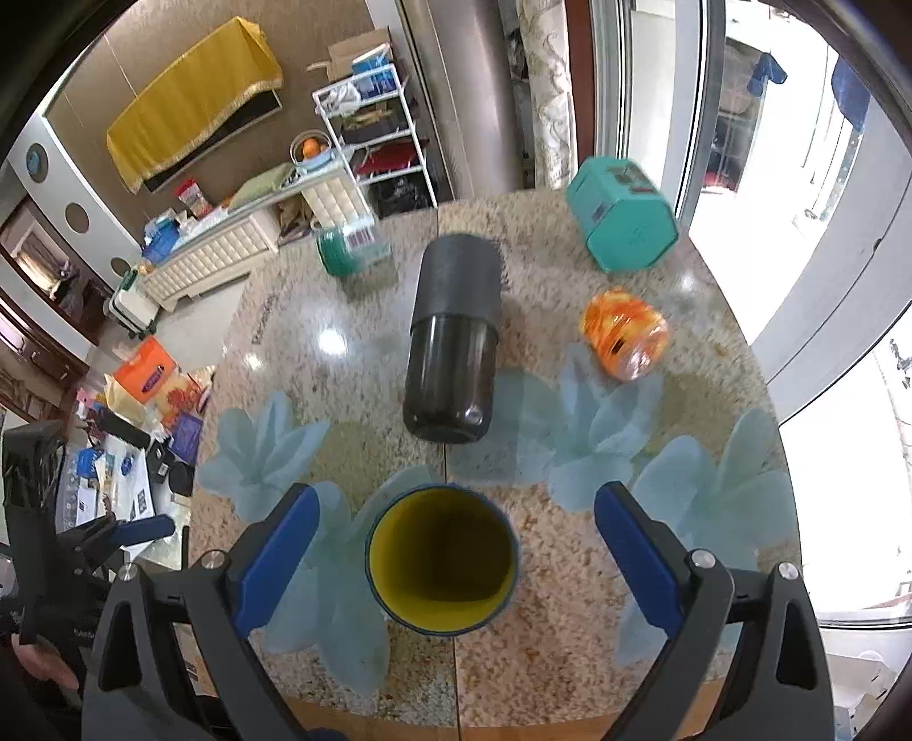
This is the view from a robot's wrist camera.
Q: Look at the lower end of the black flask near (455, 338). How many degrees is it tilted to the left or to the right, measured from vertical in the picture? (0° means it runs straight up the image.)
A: 6 deg left.
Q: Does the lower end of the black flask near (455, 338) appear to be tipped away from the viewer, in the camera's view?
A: No.
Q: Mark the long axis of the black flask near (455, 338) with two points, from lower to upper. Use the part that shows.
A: (443, 443) and (467, 234)
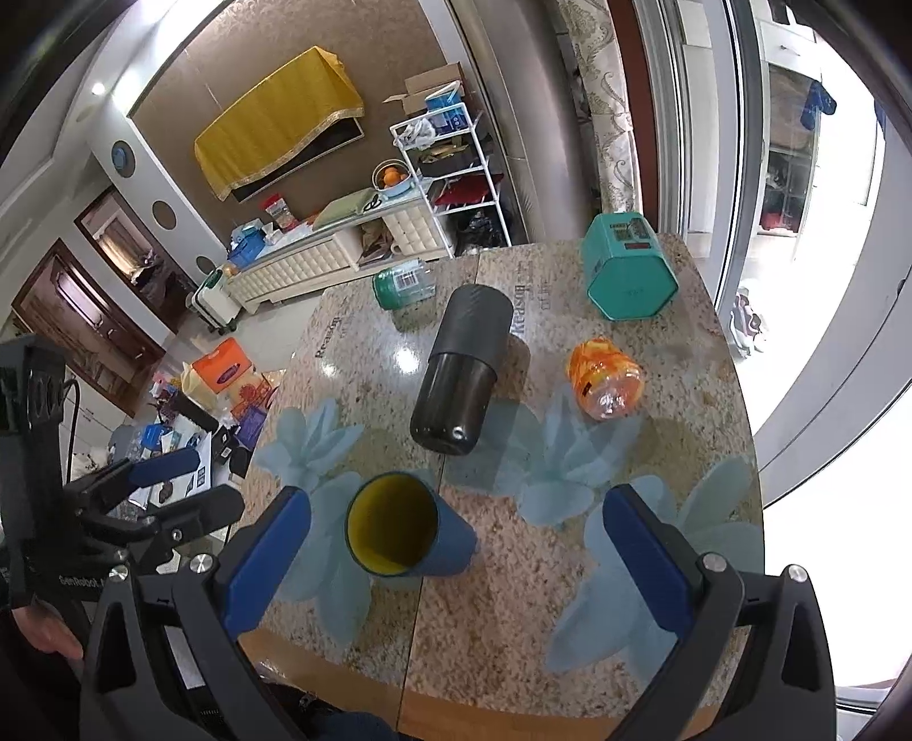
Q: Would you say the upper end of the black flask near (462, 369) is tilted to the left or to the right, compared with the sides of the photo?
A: Right.
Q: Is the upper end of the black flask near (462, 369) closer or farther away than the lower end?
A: Farther away.
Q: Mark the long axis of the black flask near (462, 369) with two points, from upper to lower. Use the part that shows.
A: (489, 286) and (436, 453)
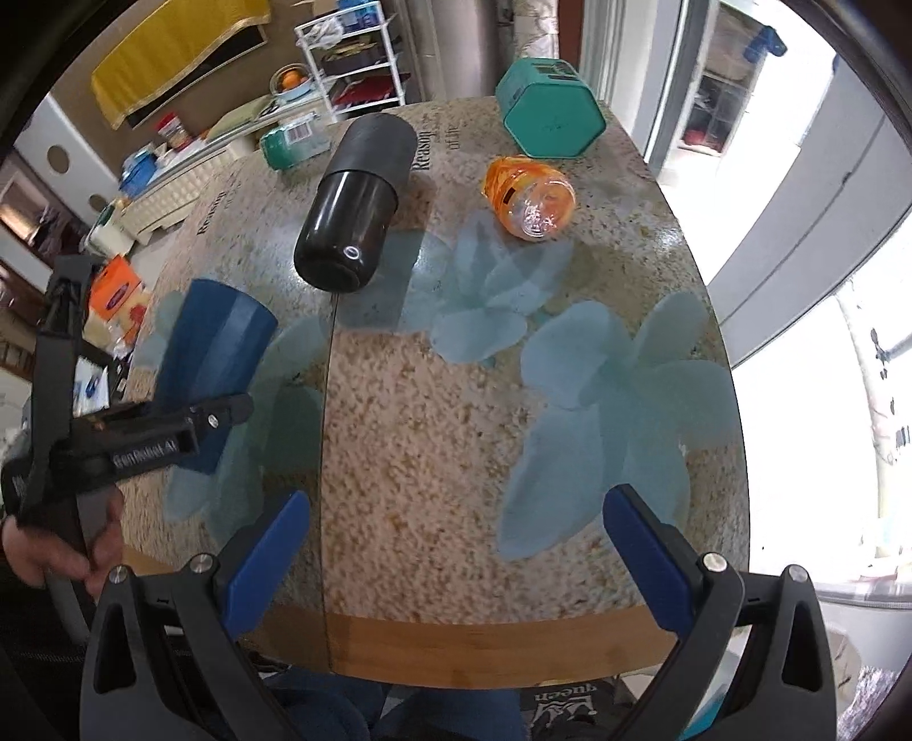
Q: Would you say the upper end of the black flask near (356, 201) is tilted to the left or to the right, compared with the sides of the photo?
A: Right.
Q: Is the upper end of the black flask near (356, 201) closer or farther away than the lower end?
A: Farther away.
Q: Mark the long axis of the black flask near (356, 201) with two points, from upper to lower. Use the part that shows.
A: (392, 114) and (326, 291)
